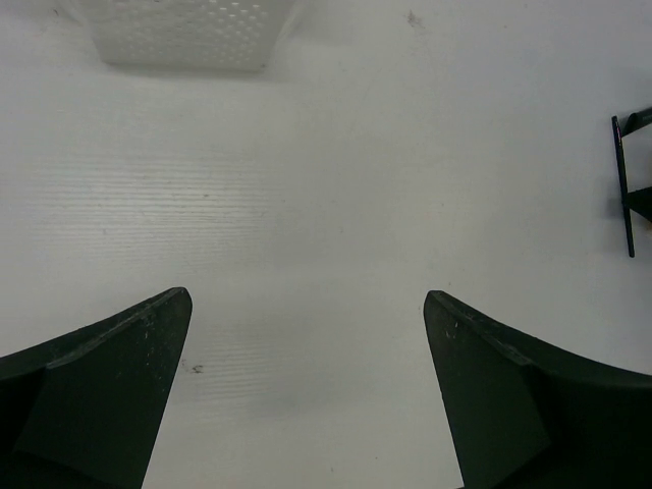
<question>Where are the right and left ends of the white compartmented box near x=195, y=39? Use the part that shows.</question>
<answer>x=303, y=38 and x=73, y=41</answer>
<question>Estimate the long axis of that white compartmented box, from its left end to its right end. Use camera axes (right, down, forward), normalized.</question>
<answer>[0.98, -0.09, 0.17]</answer>
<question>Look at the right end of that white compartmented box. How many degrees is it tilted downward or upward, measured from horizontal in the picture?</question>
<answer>up by 1°</answer>
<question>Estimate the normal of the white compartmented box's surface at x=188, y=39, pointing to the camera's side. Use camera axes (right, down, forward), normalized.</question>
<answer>[0.09, 1.00, 0.00]</answer>
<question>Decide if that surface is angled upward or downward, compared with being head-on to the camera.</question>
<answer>down</answer>
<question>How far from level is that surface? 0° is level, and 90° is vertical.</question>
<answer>90°</answer>
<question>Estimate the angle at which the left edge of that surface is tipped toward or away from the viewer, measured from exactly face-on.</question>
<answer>toward by 2°</answer>
